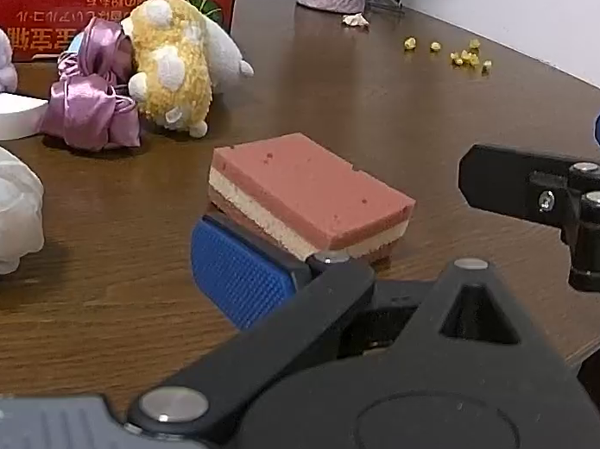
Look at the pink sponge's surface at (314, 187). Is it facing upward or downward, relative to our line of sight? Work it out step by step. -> Normal (right, down, forward): (0.22, -0.84, -0.50)
Result: upward
